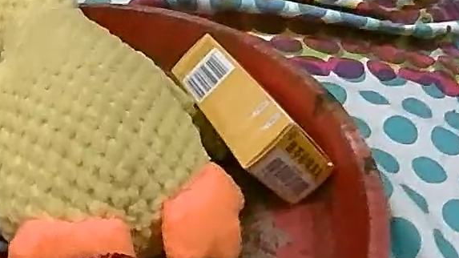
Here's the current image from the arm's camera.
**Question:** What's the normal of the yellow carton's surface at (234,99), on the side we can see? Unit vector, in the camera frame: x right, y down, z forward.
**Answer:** (-0.50, -0.43, -0.75)

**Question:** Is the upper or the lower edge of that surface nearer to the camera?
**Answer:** the lower edge

